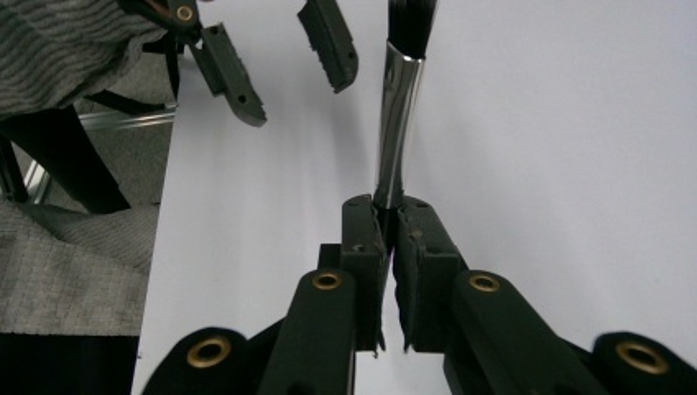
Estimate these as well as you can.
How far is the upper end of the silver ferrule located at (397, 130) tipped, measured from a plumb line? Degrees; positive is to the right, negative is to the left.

6

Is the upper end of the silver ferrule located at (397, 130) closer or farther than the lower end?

closer

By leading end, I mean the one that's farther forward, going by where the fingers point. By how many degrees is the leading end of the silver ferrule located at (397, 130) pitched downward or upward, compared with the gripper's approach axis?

68 degrees downward

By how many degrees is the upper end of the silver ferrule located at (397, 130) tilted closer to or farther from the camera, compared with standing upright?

20 degrees farther from the camera

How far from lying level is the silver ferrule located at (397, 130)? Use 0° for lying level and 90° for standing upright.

69 degrees

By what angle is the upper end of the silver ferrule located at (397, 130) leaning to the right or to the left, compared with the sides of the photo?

8 degrees to the right

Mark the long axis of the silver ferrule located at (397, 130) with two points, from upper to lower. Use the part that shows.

(408, 45) and (386, 208)

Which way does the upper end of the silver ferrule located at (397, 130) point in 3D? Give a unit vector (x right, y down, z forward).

x=0.04, y=-0.77, z=-0.64

